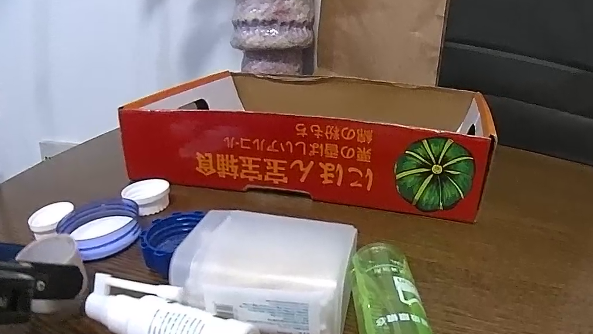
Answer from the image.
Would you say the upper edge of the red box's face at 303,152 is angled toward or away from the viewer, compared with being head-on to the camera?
Toward.

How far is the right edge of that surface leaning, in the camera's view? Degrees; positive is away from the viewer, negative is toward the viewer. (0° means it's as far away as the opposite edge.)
-20

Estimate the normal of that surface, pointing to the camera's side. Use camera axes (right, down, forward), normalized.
x=-0.33, y=0.36, z=-0.87

